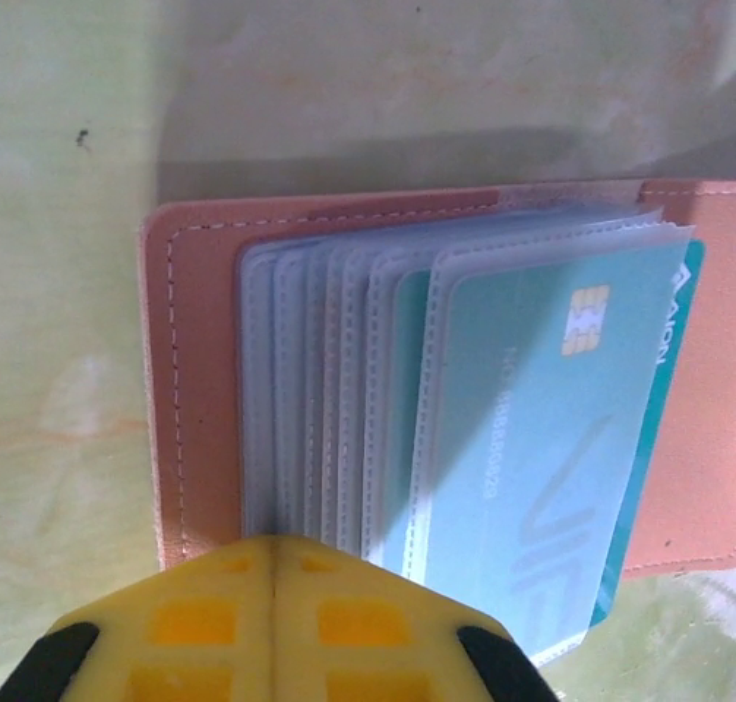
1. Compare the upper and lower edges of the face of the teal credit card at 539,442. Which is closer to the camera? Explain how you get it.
Normal (right, down, forward): (0.50, 0.32, -0.81)
Result: Upper
